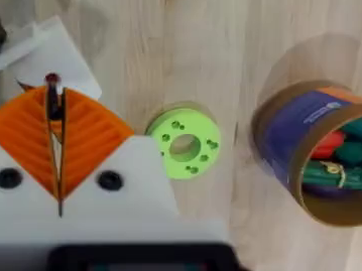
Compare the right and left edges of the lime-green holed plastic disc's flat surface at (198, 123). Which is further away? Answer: The right edge.
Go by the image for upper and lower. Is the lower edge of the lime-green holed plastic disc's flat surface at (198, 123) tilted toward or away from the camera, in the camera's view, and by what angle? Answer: 27 deg away from the camera.
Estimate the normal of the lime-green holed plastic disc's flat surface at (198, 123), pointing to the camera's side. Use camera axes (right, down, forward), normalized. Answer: [0.37, 0.44, -0.82]
